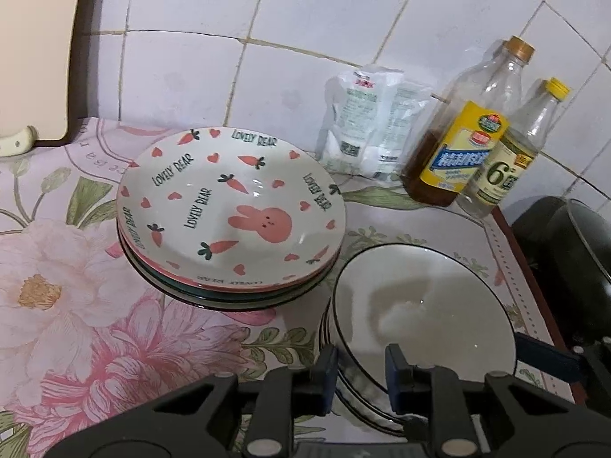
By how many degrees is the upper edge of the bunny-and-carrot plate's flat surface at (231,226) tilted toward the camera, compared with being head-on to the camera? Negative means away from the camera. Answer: -43
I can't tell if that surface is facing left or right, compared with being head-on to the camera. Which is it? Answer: right
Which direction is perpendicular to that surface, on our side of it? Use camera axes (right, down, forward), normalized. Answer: (0.29, -0.67, -0.68)
